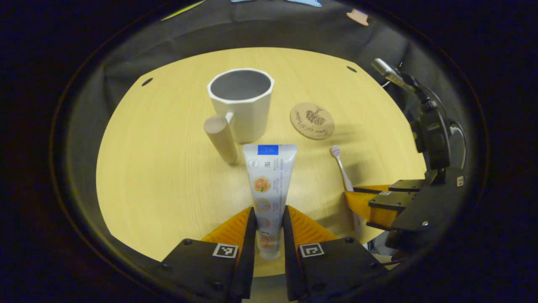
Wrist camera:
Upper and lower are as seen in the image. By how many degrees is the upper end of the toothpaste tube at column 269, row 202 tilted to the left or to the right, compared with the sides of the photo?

0 deg

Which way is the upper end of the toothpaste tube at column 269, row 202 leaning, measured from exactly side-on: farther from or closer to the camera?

closer

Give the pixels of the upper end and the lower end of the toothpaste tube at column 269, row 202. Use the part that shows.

column 269, row 143 and column 269, row 259

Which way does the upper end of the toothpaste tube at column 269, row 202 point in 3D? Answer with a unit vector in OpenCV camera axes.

x=0.00, y=-0.96, z=-0.29

